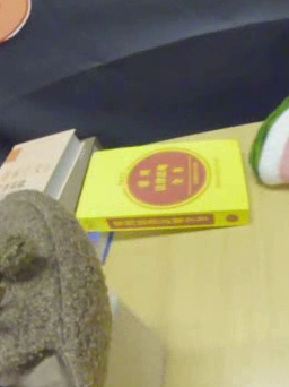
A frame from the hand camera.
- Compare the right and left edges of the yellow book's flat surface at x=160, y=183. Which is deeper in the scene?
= left
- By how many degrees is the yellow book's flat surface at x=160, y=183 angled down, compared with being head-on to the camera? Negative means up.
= -44
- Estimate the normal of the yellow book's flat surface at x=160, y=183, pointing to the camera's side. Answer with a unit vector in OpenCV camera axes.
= [-0.21, -0.67, -0.72]
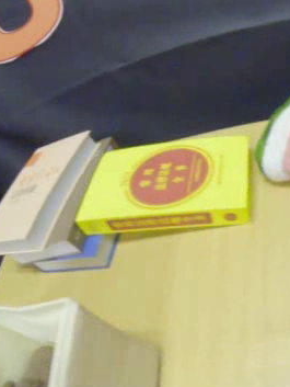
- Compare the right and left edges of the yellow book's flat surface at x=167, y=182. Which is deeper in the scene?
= left
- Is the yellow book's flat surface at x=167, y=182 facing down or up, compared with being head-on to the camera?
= up
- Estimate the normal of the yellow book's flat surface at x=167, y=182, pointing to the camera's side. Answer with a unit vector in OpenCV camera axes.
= [-0.33, -0.66, -0.67]
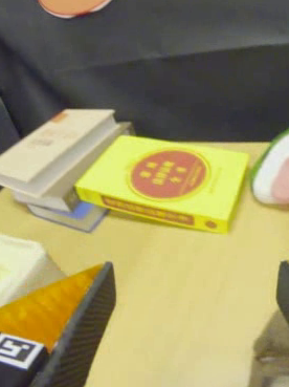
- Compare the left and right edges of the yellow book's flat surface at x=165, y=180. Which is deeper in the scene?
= left
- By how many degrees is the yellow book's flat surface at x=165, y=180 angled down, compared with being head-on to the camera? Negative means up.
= -46
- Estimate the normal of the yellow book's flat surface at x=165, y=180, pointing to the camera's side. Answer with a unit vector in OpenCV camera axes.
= [-0.17, -0.68, -0.71]
